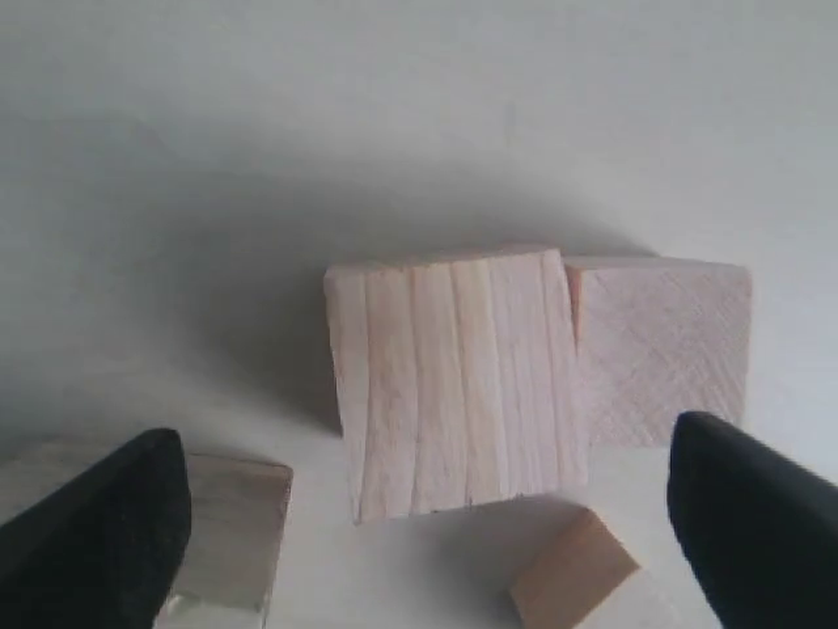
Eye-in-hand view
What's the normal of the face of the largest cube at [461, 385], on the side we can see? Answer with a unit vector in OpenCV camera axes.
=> [0.10, 0.15, -0.98]
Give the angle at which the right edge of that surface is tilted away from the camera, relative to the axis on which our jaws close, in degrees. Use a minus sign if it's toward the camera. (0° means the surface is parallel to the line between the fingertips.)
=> 5
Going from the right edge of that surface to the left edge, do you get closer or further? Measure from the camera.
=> closer
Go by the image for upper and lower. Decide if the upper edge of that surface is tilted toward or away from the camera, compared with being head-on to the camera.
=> toward the camera
